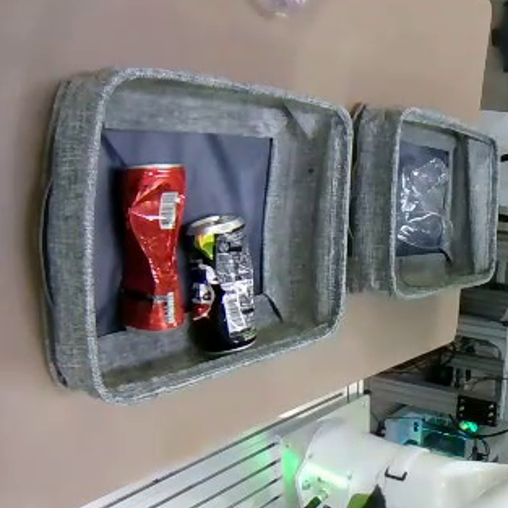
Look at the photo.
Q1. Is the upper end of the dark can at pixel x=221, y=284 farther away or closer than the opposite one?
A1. closer

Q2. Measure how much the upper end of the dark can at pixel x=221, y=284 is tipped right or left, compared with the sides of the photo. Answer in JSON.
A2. {"direction": "left", "degrees": 3}

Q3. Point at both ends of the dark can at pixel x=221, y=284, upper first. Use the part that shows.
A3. x=219, y=216 and x=226, y=353

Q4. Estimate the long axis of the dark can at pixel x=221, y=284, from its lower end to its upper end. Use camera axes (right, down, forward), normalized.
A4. x=-0.03, y=-0.98, z=-0.20

